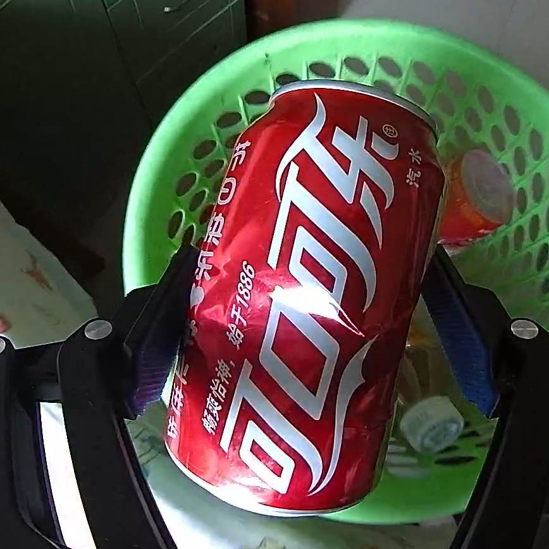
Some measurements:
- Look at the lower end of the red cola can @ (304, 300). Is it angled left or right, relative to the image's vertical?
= Left
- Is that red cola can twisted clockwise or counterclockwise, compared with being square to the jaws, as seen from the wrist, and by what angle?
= 16 degrees clockwise
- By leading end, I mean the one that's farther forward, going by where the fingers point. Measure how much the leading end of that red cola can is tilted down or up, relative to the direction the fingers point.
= 55 degrees up
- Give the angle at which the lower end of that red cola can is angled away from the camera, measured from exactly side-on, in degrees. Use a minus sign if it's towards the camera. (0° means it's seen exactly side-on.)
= 4
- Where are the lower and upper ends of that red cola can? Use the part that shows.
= (250, 510) and (354, 83)
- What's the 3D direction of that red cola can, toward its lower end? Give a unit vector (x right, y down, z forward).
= x=-0.25, y=0.97, z=0.00
